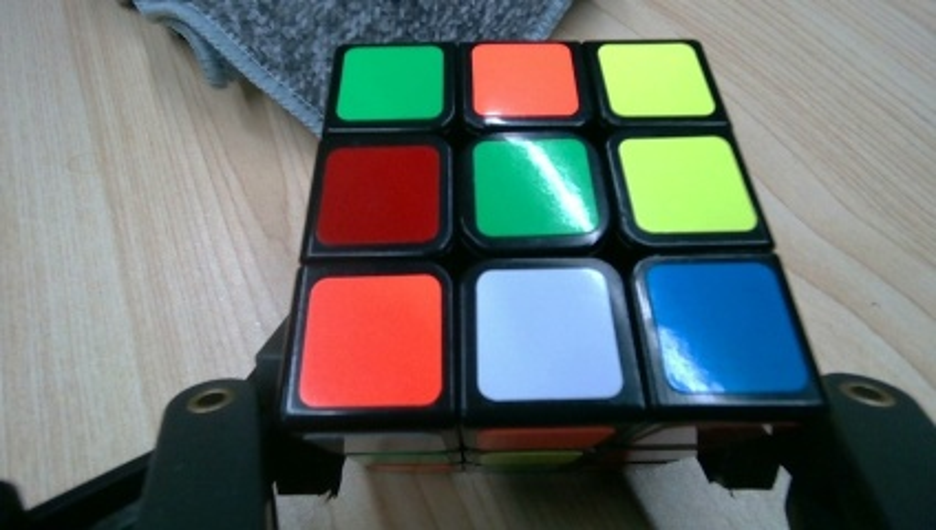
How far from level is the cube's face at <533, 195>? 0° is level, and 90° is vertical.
1 deg
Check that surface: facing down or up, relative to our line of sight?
up
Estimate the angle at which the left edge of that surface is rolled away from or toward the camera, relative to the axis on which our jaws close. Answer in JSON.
{"direction": "away", "degrees": 1}
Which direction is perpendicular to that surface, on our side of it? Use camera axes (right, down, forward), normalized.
x=-0.01, y=-0.47, z=-0.88
